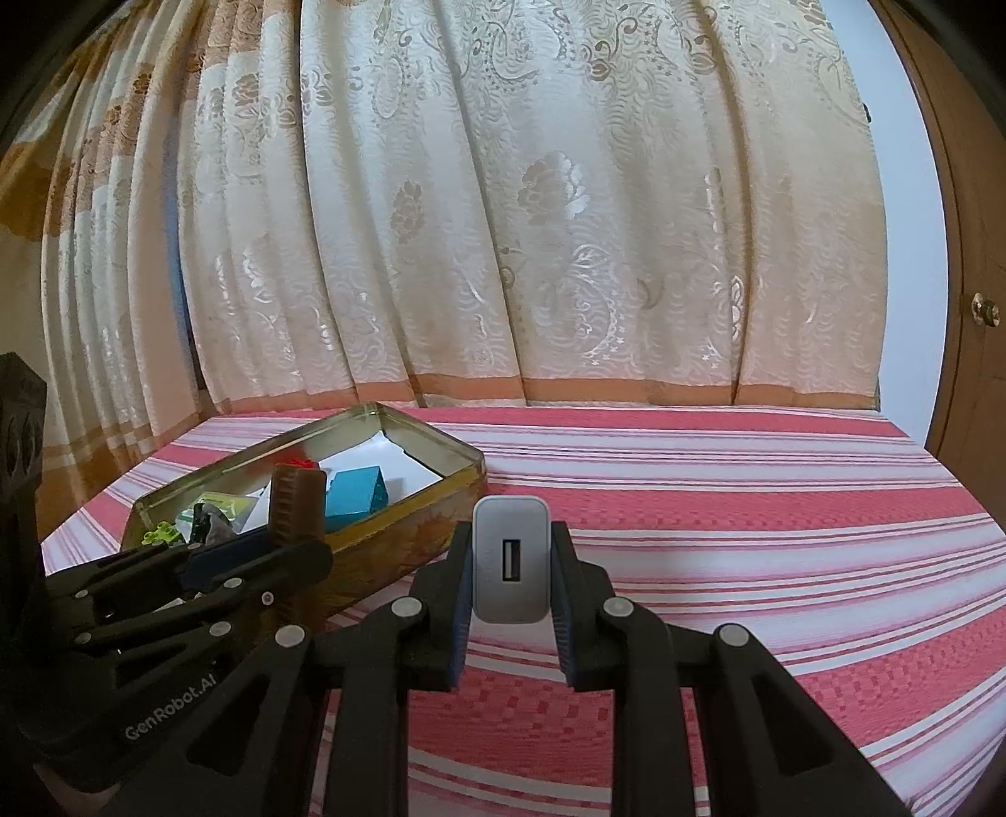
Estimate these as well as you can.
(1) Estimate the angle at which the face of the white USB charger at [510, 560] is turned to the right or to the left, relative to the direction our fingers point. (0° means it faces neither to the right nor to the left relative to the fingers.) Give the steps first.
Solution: Normal (right, down, forward): x=-0.06, y=-0.28, z=-0.96
Fingers: x=0.01, y=-0.20, z=0.98
Result: to the left by 3°
